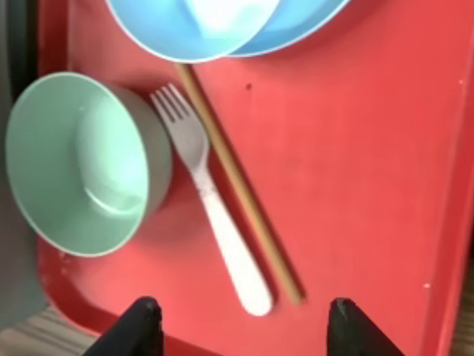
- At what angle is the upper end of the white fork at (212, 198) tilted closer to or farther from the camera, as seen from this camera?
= Closer to the camera by 3 deg.
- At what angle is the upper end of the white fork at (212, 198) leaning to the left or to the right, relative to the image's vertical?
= To the left by 22 deg.
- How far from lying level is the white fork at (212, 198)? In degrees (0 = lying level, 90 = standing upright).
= 1 deg.
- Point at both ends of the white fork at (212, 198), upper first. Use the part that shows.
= (165, 85) and (261, 316)
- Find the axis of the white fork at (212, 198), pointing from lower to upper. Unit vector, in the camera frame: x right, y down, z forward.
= x=-0.39, y=-0.92, z=-0.04
